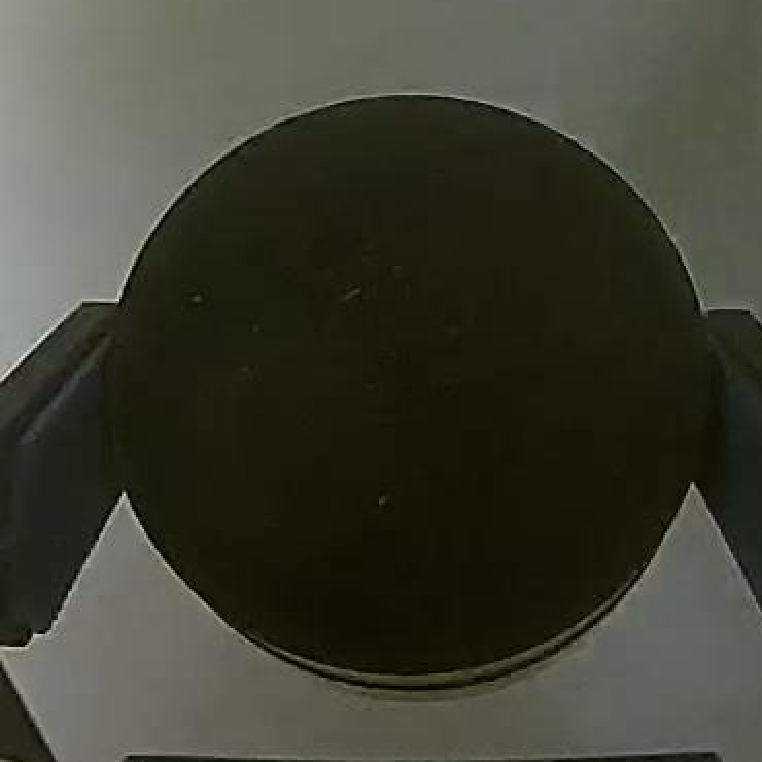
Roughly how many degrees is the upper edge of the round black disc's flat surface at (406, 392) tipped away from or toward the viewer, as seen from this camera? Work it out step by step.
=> Normal (right, down, forward): (-0.08, -0.28, -0.96)
Result: away from the viewer by 16°
